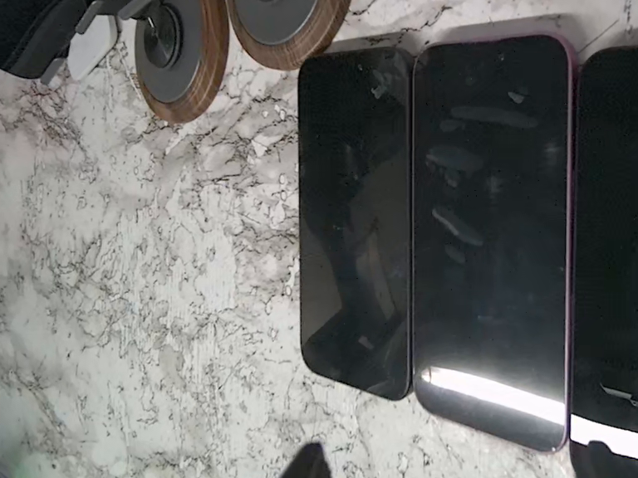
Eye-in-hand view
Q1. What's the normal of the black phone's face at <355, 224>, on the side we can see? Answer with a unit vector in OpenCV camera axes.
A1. (-0.73, 0.12, -0.67)

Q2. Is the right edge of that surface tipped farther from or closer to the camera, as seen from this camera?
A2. Closer

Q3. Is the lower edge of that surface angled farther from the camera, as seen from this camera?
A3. Yes

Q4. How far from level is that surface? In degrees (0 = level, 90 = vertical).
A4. 1°

